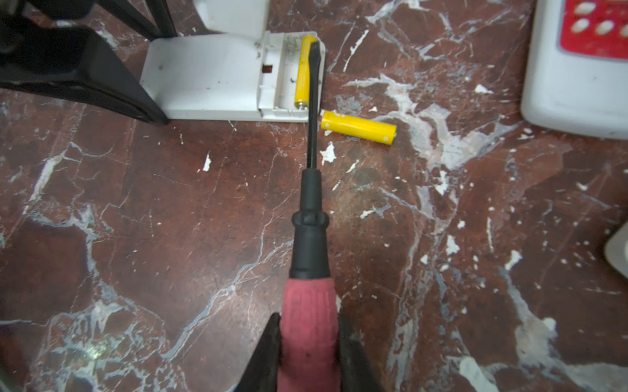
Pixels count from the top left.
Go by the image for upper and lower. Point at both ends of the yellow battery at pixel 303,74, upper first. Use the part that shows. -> 306,35 and 301,109
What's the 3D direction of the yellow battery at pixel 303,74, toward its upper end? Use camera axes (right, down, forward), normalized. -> [0.06, -0.98, 0.20]
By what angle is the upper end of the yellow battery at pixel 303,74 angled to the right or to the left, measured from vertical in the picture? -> 4 deg to the right
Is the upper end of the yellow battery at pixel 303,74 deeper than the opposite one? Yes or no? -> Yes
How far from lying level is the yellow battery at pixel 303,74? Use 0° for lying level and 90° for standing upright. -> 0 deg
